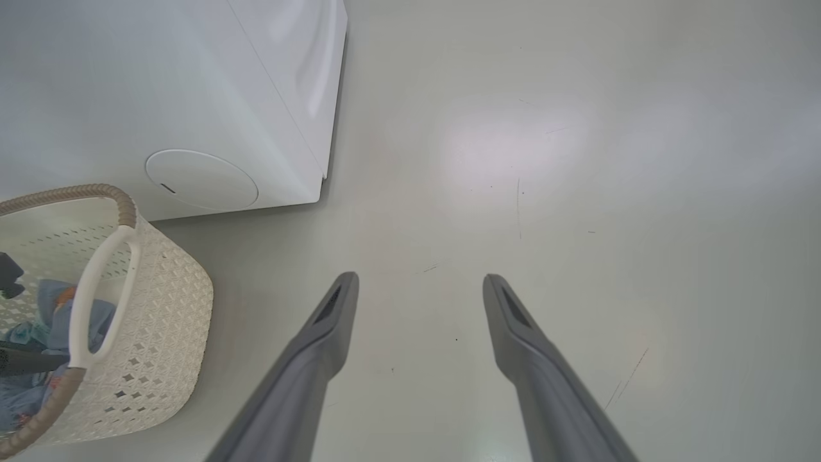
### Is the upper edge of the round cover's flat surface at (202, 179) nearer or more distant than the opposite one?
Nearer.

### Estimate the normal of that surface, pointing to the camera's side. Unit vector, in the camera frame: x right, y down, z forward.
(0.04, 0.89, -0.46)

